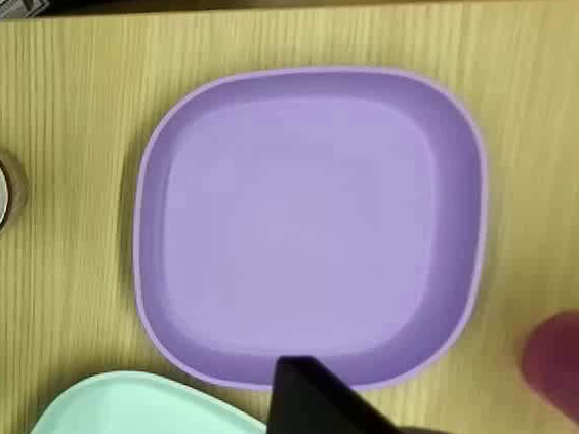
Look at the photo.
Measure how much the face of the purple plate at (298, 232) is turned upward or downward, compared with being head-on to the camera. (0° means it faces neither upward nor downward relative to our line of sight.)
Down by 5°
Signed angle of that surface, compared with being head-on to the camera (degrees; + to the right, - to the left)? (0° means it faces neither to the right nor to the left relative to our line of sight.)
14
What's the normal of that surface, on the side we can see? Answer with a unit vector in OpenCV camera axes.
[0.23, 0.07, -0.97]
